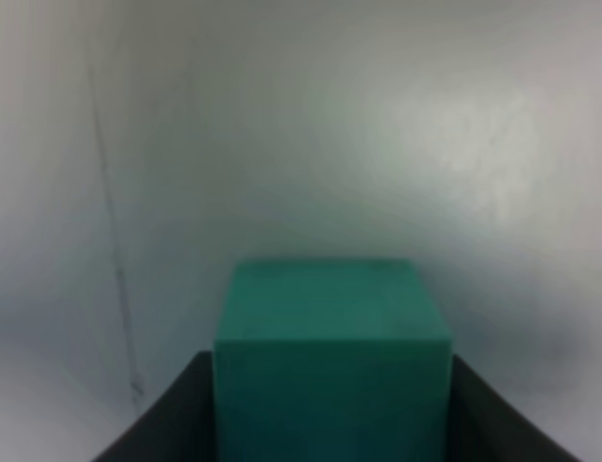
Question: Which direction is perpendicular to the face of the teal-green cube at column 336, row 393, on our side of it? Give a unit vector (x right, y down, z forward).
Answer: x=0.06, y=0.18, z=-0.98

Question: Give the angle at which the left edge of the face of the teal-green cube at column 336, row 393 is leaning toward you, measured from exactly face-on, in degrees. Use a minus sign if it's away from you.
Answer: 7

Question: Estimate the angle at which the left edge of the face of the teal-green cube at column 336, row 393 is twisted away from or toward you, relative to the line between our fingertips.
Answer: toward by 4 deg

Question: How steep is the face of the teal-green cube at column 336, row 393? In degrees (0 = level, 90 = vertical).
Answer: 8 deg

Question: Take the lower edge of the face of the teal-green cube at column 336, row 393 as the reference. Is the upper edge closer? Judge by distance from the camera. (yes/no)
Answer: yes

